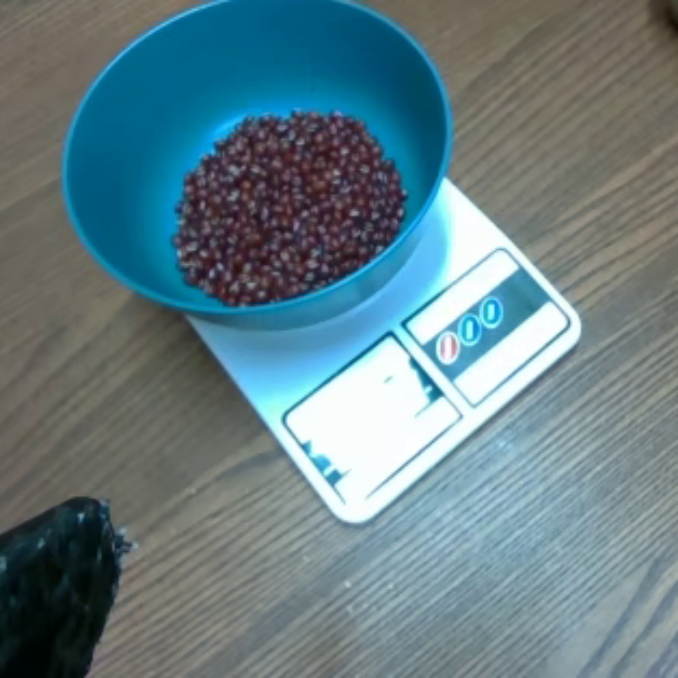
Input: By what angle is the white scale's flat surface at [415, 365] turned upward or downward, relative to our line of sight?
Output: Up by 15 deg.
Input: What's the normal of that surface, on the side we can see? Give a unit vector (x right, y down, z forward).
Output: x=-0.13, y=-0.29, z=-0.95
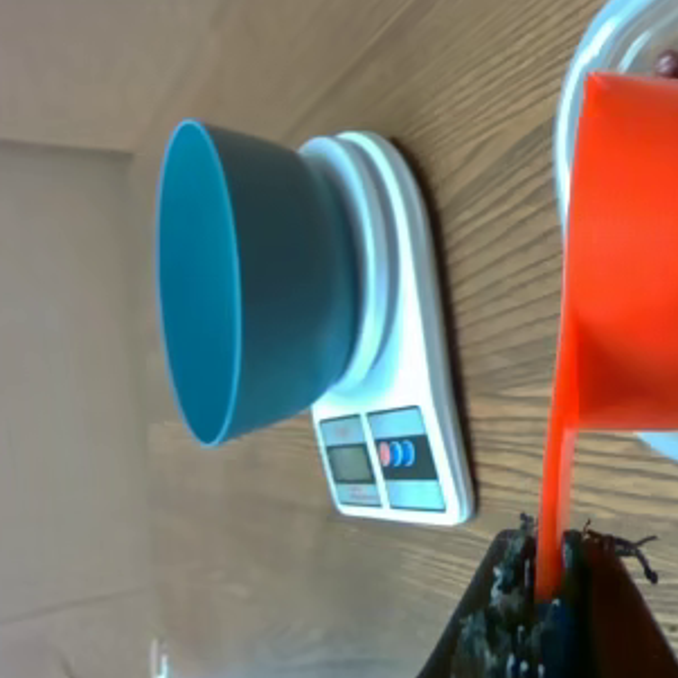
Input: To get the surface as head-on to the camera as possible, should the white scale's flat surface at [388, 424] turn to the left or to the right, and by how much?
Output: Turn it right by 64 deg.
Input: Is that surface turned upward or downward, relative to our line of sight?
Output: Down.
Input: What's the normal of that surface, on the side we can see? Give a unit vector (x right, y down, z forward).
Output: x=-0.90, y=0.19, z=-0.40
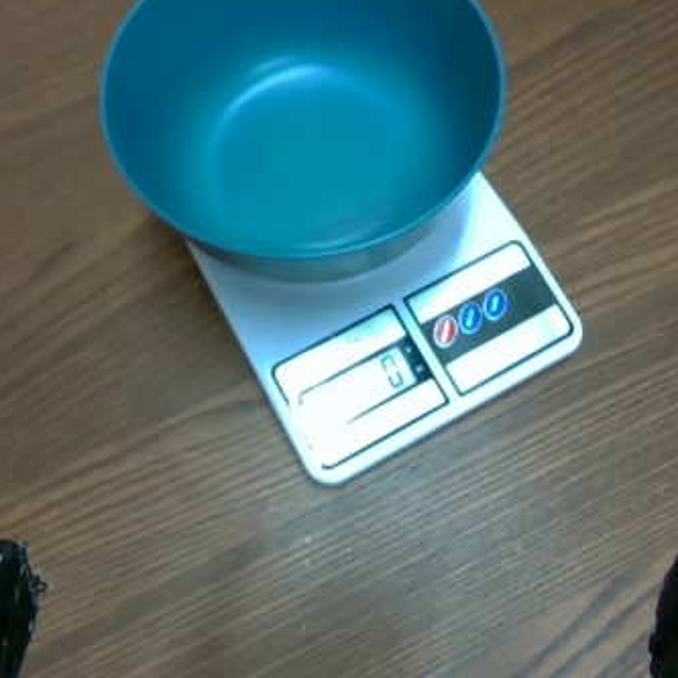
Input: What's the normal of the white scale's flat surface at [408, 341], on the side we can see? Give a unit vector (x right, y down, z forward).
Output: x=0.01, y=-0.25, z=-0.97
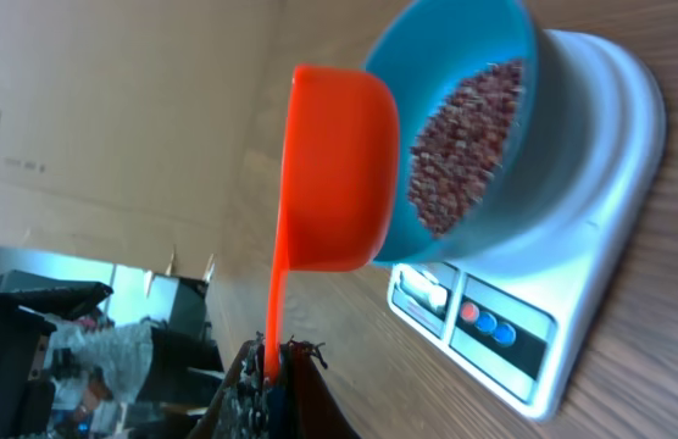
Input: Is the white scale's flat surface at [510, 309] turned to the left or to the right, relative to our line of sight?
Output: Left.
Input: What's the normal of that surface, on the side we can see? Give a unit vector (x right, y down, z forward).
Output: x=-0.87, y=-0.11, z=-0.48
